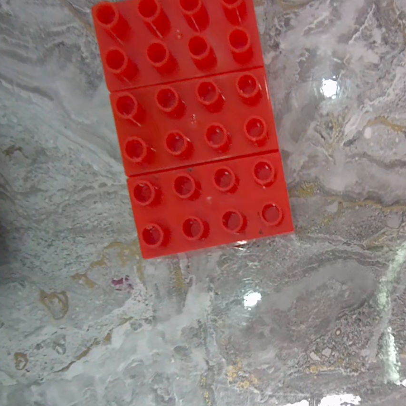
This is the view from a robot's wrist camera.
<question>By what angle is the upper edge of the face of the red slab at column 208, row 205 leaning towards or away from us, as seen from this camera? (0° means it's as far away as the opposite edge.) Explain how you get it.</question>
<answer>Normal (right, down, forward): (-0.29, -0.15, -0.95)
Result: Away from us by 9°</answer>
